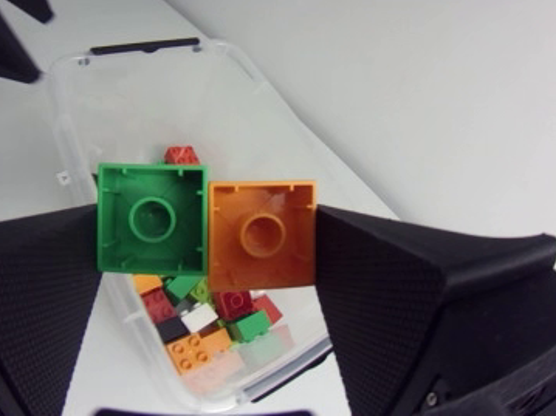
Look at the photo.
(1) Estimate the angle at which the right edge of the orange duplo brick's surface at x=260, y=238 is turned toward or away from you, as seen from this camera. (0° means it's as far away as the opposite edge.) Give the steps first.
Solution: Normal (right, down, forward): x=0.16, y=0.04, z=-0.99
Result: away from me by 7°
